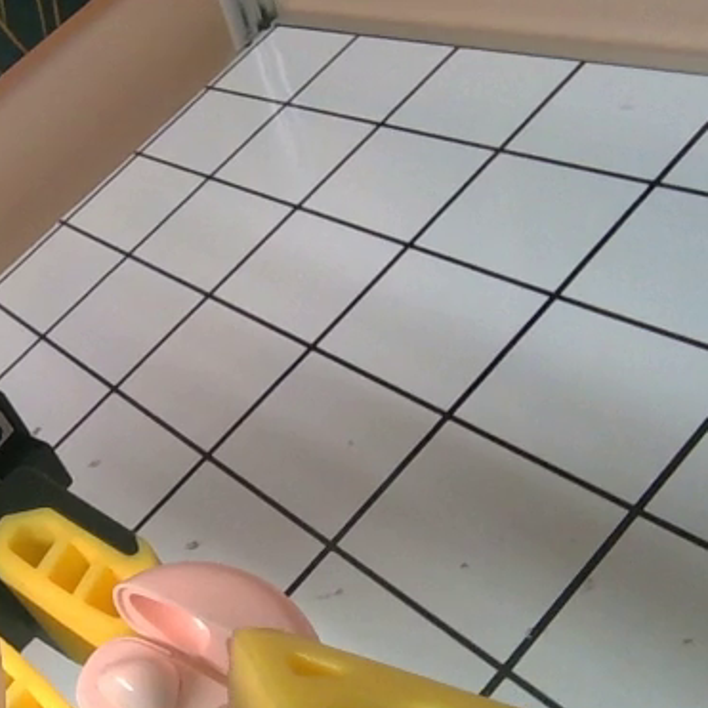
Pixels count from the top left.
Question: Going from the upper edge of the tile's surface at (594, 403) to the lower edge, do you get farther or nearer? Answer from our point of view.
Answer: Nearer.

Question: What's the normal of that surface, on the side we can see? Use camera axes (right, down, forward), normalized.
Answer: [-0.18, -0.62, -0.77]

